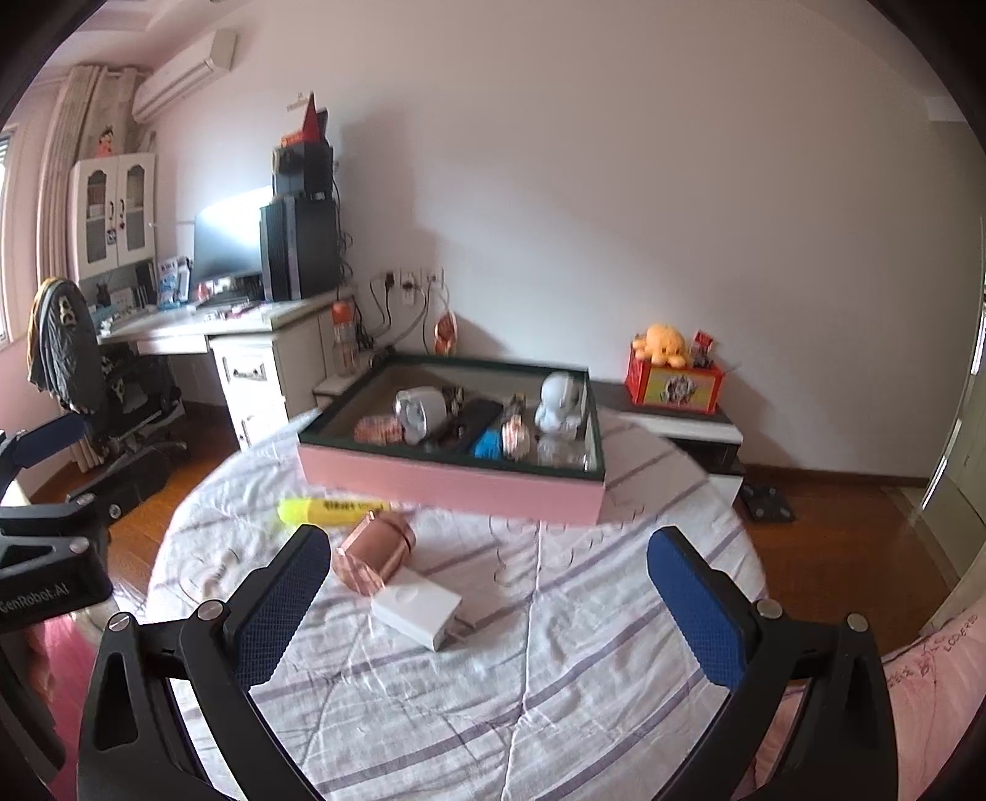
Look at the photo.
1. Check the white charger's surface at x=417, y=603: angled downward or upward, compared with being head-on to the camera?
up
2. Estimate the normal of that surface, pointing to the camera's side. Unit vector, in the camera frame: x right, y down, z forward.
(0.03, -0.88, -0.47)
